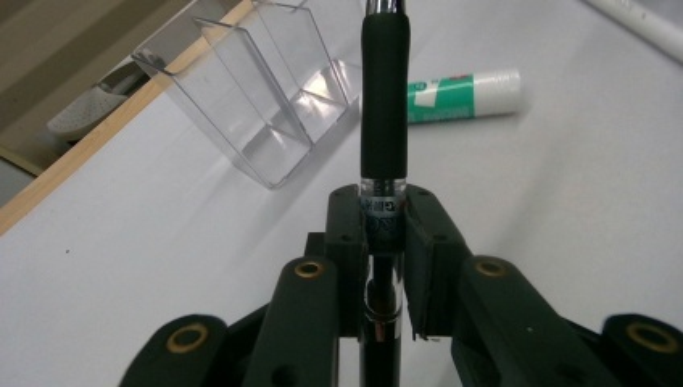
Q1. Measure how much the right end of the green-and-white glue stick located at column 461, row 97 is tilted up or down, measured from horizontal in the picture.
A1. up by 8°

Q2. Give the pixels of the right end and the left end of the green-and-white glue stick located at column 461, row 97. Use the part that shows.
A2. column 520, row 89 and column 406, row 105

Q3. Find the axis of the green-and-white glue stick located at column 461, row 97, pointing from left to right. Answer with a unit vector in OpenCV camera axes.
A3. [0.94, -0.05, -0.35]

